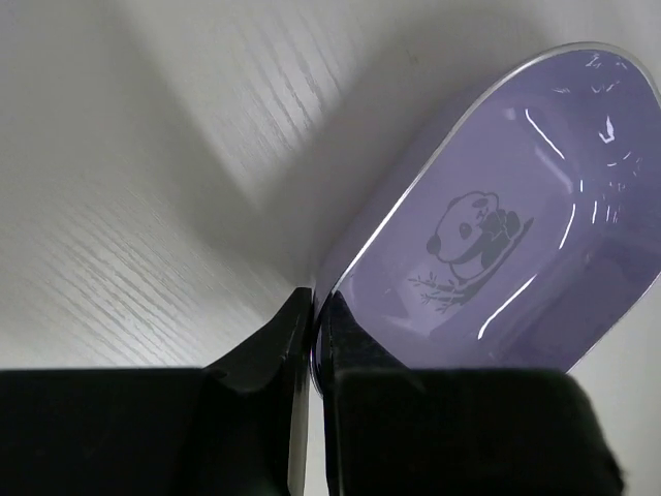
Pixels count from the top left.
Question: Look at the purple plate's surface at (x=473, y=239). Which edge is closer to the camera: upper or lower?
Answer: upper

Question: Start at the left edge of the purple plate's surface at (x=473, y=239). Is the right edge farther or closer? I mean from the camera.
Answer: farther

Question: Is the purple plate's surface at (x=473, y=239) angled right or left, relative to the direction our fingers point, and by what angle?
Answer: right by 19 degrees

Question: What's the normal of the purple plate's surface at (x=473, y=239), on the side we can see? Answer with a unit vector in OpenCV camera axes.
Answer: x=0.30, y=0.48, z=-0.82

